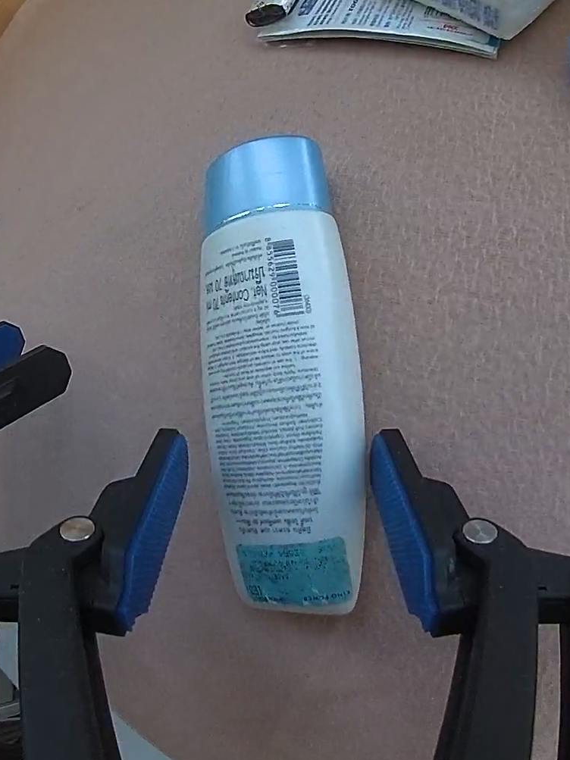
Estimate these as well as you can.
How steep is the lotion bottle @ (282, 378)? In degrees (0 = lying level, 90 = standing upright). 3 deg
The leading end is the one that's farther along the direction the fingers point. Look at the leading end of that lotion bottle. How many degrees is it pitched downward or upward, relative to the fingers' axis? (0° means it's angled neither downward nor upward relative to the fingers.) Up by 62 deg
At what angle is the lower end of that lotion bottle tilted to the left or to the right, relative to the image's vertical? Right by 4 deg
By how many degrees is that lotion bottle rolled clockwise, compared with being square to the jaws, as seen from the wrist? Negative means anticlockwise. -4
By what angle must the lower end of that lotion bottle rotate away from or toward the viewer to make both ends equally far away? Turn it away from the viewer by 9 deg
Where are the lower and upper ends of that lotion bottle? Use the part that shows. (298, 619) and (266, 136)
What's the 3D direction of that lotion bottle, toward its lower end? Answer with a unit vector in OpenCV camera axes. [0.07, 0.99, -0.11]
